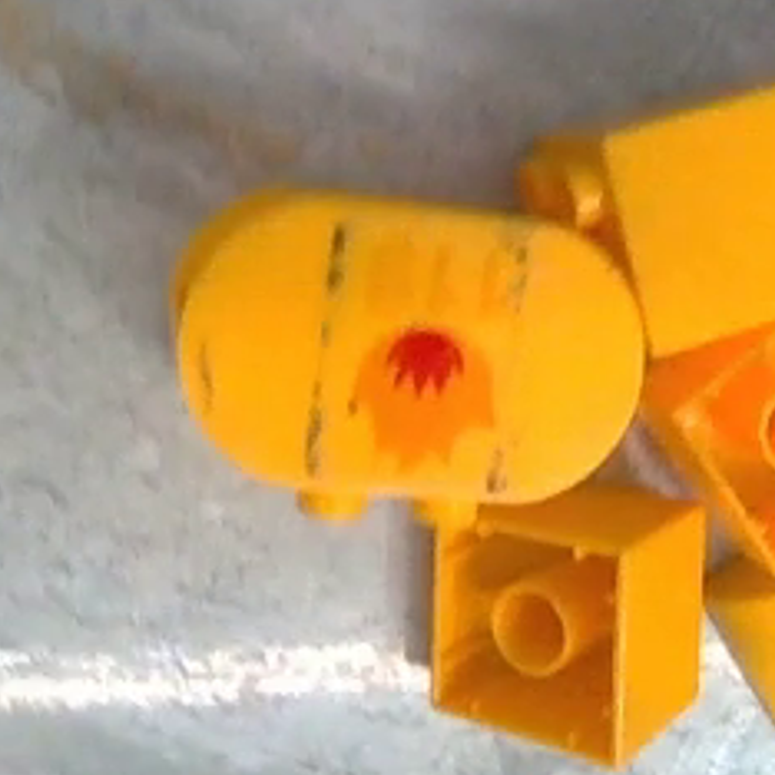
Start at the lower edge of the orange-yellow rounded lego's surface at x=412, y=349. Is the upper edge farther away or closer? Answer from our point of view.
closer
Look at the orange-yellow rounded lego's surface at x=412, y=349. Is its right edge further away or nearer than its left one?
further away
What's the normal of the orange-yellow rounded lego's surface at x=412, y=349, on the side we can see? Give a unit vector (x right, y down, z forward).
(0.21, 0.19, -0.96)
